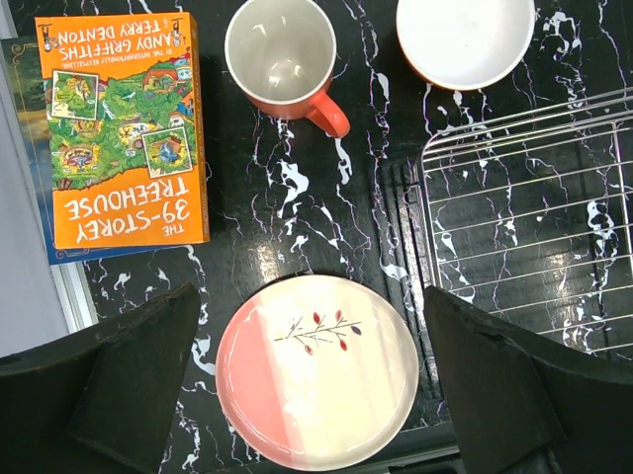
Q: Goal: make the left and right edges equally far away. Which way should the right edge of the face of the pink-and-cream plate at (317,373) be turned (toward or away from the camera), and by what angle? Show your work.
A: Normal (right, down, forward): [0.00, 0.08, -1.00]
Result: 0°
